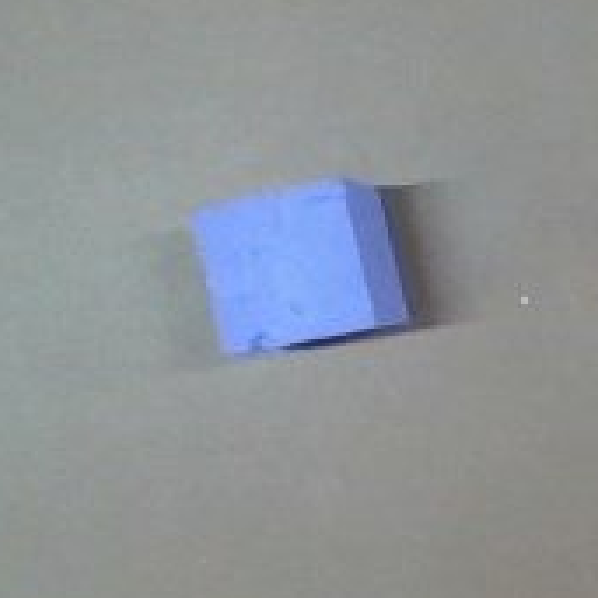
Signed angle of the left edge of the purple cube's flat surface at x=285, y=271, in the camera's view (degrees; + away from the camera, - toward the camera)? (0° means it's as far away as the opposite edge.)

17

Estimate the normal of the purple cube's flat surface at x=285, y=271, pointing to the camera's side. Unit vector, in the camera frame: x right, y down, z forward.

(-0.28, 0.02, -0.96)

